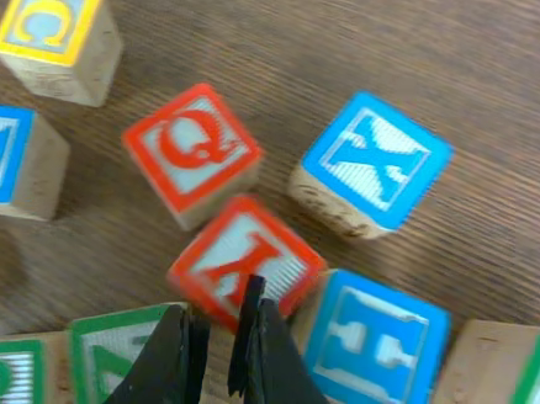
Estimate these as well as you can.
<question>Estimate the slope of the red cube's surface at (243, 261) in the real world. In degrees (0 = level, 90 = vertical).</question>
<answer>0°</answer>
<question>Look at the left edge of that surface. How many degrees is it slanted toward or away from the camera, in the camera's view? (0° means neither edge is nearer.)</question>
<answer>toward the camera by 2°</answer>
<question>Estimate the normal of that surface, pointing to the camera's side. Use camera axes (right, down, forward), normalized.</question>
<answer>(0.09, -0.22, -0.97)</answer>
